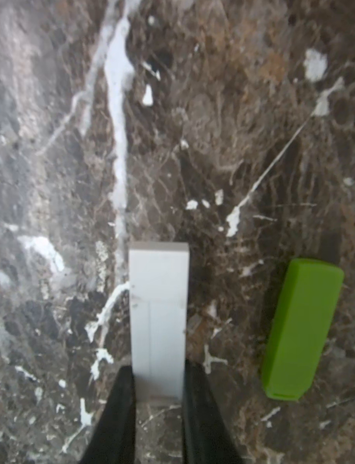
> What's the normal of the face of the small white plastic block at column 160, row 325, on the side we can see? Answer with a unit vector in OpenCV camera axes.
[0.00, 0.31, -0.95]
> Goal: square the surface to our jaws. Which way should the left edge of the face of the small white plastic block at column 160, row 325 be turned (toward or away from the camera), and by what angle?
Turn it toward the camera by 3°.
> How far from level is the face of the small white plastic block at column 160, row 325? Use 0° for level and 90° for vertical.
6°.
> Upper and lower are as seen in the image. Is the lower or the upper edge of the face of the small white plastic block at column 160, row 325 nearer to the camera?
Upper.
